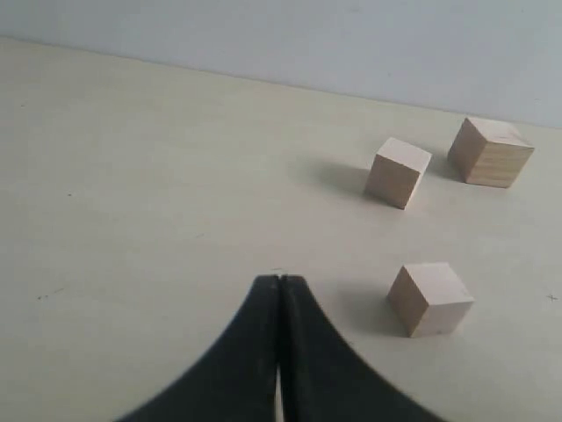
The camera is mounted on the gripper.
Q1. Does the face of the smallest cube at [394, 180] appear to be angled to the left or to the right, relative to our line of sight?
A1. to the left

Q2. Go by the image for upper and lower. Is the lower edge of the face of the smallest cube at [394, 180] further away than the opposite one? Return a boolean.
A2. true

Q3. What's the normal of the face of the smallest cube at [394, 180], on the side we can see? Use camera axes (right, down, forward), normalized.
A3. [-0.53, 0.48, -0.70]

